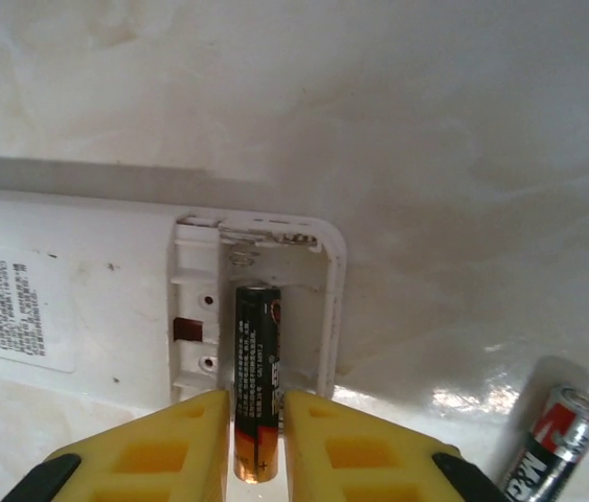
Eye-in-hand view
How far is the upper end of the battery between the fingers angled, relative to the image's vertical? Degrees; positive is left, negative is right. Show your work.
Ends: upper (257, 285); lower (255, 482)
Result: -1
